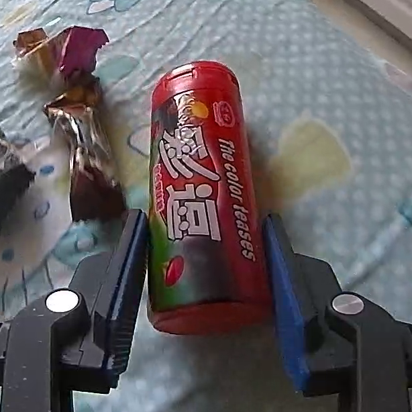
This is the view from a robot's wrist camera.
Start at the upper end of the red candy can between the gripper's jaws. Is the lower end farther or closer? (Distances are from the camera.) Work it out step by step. Ends: lower [213, 333]; upper [193, 61]
Axis, upper to lower (right, down, forward): (0.07, 0.87, -0.48)
Result: closer
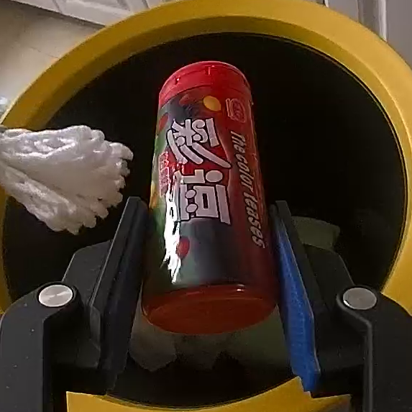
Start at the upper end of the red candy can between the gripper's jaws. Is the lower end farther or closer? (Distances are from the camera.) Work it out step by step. Ends: lower [208, 334]; upper [207, 61]
Axis, upper to lower (right, down, forward): (0.00, 0.83, -0.56)
Result: closer
